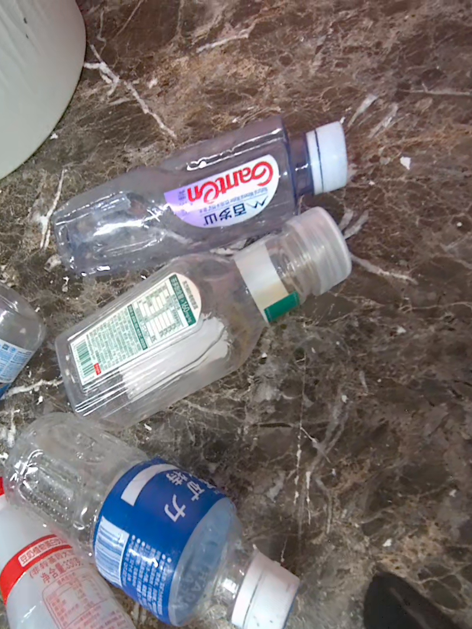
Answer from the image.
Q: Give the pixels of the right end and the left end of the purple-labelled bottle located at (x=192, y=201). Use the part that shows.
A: (x=345, y=144) and (x=57, y=251)
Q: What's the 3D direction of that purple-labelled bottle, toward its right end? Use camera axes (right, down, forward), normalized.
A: (0.96, -0.21, -0.20)
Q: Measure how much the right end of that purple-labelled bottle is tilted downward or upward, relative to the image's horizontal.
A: Upward by 20 degrees
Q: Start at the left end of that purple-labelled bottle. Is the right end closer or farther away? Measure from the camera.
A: Closer
